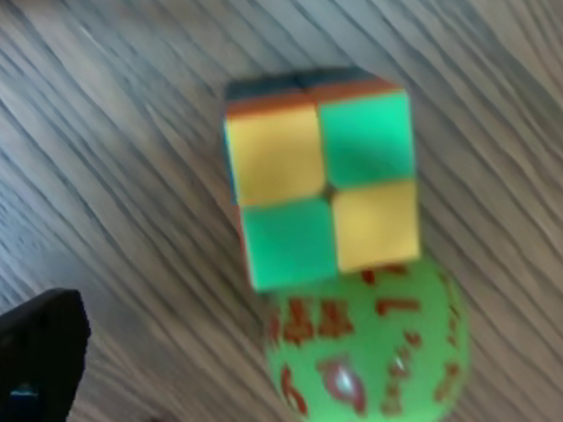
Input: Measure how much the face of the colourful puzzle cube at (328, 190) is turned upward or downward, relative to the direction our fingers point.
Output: 11° up
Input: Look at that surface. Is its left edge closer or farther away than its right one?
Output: Closer
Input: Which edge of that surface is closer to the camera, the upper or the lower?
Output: Upper
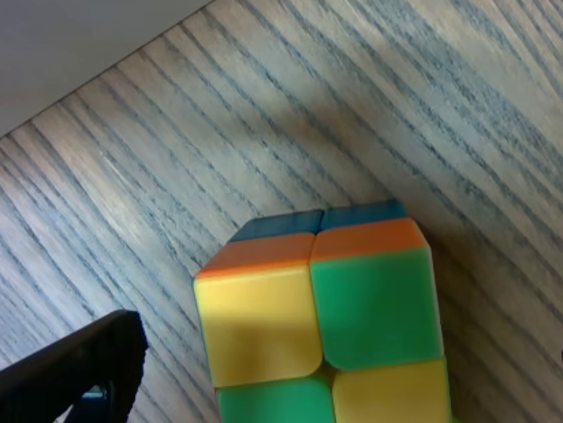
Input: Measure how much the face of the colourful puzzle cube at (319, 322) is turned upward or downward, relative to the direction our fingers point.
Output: 16° up
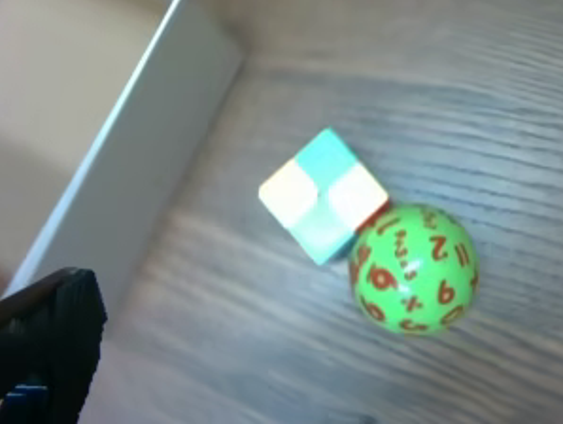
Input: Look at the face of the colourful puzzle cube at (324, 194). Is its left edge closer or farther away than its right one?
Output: Farther away
